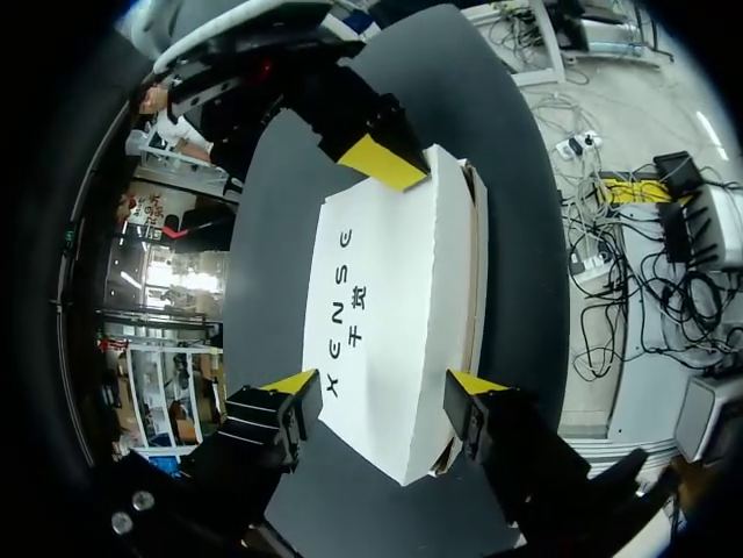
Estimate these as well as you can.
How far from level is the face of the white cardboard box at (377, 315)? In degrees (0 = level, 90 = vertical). 8 degrees.
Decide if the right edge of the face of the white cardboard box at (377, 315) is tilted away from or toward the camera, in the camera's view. Toward.
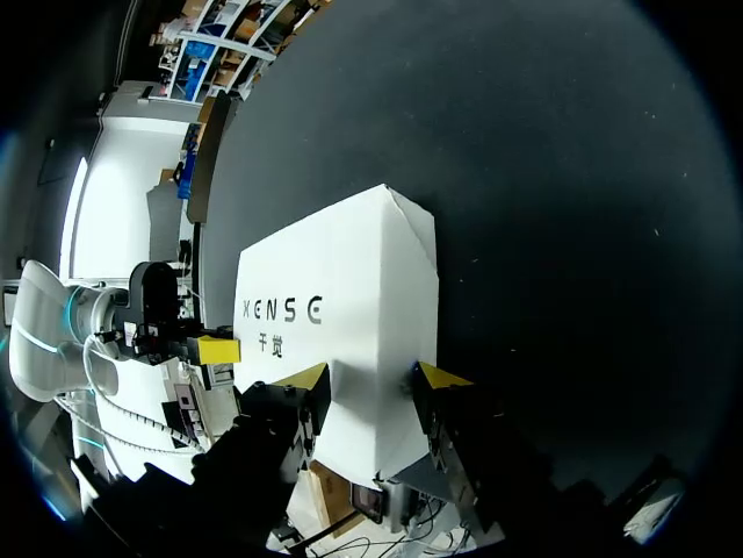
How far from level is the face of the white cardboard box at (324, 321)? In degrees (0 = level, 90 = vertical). 5 degrees.
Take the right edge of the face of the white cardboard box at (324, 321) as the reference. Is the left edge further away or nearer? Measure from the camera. Further away.
